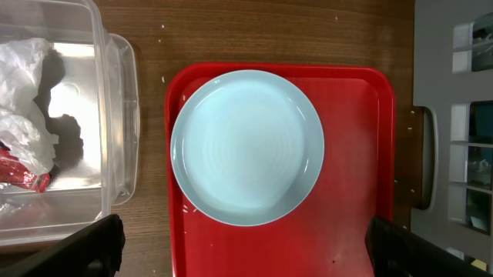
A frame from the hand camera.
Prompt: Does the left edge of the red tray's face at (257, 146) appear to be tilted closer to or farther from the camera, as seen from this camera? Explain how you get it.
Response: Normal (right, down, forward): (0.22, 0.07, -0.97)
Result: Closer to the camera

